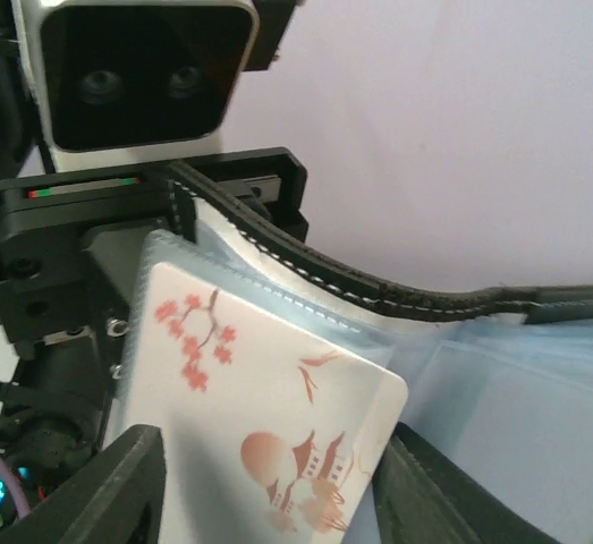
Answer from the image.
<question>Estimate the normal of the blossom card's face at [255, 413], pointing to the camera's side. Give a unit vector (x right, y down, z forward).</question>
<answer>x=-0.41, y=0.13, z=-0.90</answer>
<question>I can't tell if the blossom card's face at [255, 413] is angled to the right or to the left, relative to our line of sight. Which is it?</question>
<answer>To the left.</answer>
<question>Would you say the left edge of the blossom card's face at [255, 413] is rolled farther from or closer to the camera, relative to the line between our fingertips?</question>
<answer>Farther from the camera.</answer>
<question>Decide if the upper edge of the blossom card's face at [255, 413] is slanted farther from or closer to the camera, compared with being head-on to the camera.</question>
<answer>Closer to the camera.</answer>
